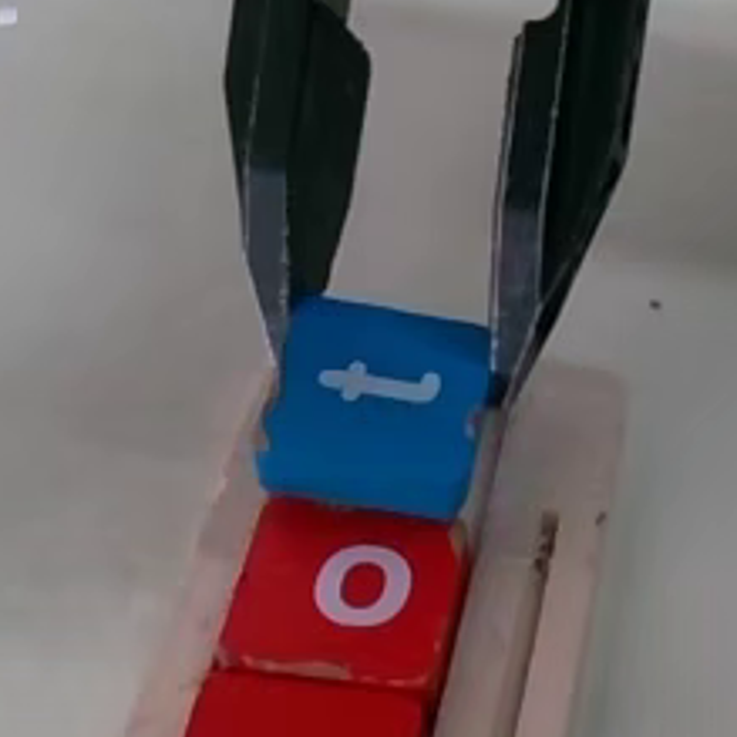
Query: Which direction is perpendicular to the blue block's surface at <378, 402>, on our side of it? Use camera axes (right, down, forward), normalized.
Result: [-0.11, -0.58, -0.81]
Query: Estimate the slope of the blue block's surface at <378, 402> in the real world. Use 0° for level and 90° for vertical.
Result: 9°.
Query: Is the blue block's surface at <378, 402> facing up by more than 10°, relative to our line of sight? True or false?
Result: True.
